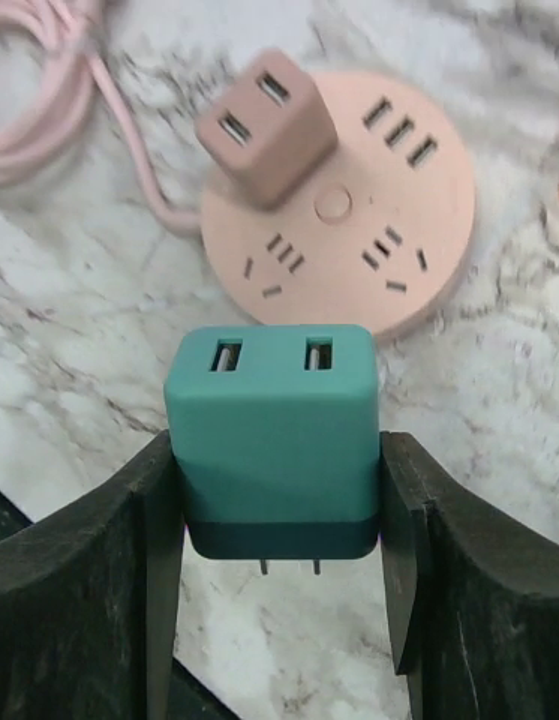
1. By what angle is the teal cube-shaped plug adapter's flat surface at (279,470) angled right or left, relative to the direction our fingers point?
0 deg
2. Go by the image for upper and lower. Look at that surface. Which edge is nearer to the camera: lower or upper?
the upper edge
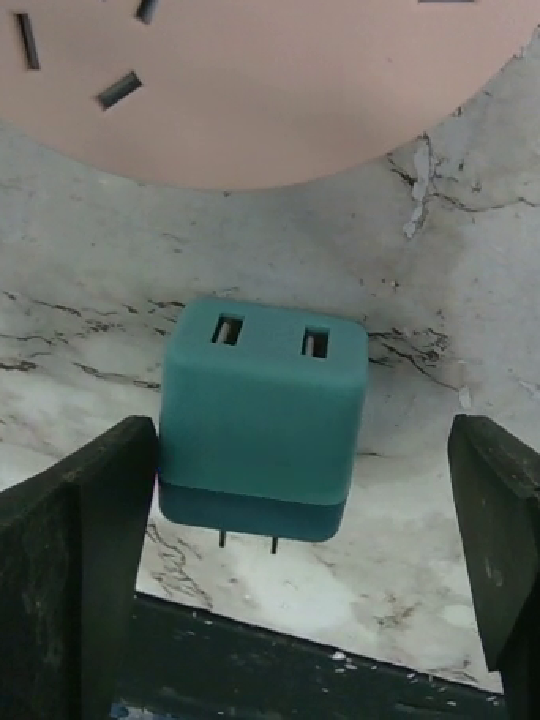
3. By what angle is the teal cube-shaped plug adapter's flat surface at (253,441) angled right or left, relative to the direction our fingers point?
left by 3 deg
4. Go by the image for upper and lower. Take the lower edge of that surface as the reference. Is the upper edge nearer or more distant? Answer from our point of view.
nearer
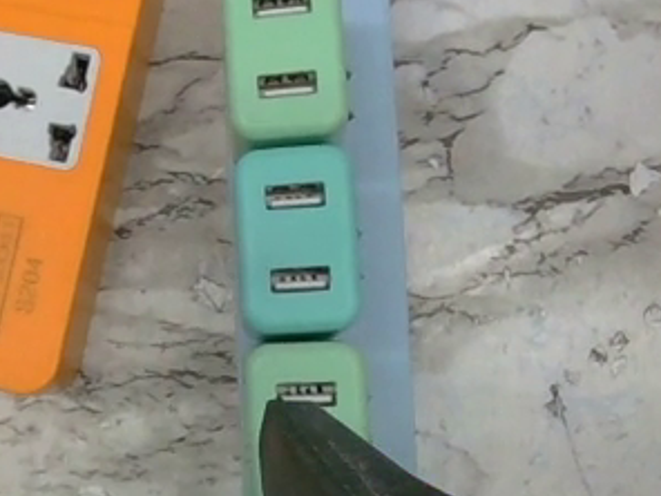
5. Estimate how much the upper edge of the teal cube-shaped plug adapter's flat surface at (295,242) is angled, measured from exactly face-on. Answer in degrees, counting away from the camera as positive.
7
